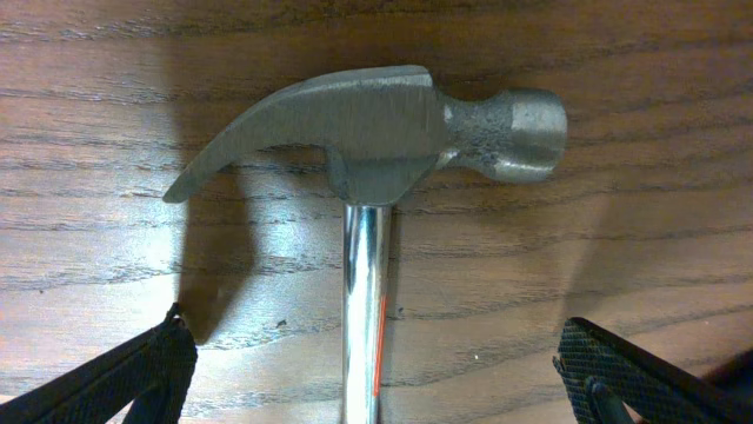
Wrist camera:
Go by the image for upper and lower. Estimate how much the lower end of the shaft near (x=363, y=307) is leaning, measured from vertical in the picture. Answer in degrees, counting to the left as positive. 2
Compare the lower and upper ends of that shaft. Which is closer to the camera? Upper
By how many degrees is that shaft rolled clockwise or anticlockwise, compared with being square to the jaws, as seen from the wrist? 2° clockwise
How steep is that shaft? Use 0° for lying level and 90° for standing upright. 1°
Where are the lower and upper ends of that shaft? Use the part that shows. (x=360, y=423) and (x=366, y=204)
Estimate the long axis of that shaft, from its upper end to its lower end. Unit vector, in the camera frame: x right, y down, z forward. (-0.04, 0.87, 0.48)
